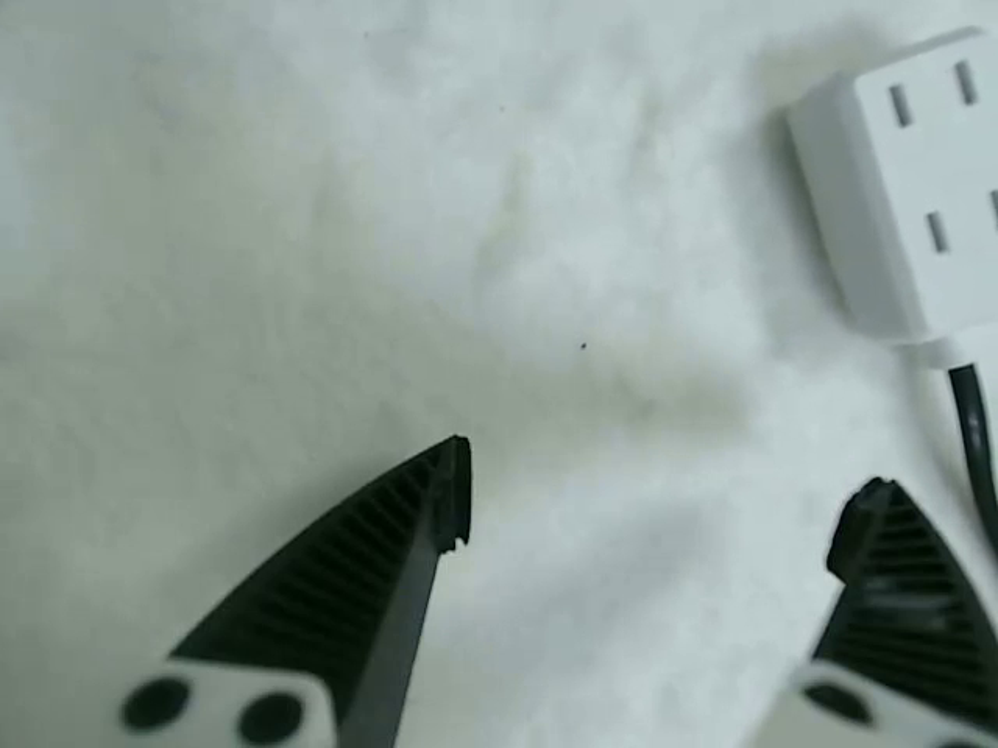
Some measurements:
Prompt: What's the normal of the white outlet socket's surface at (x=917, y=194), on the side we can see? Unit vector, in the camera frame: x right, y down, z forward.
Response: [-0.02, 0.11, -0.99]

